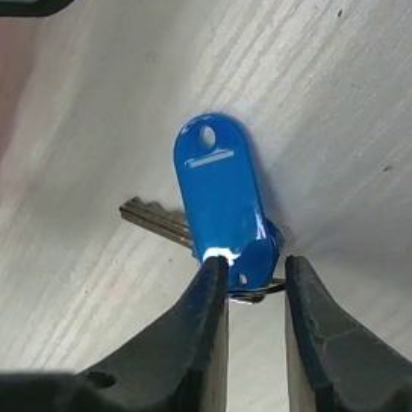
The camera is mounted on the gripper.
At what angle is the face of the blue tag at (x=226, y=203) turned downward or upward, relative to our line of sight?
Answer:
12 deg down
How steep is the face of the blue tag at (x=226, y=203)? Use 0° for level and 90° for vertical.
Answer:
7 deg
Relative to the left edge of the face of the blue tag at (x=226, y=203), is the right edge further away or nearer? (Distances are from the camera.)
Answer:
nearer
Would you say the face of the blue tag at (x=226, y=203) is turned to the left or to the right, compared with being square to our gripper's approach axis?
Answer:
left
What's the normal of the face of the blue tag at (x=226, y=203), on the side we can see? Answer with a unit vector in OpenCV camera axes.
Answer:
x=-0.43, y=0.20, z=-0.88
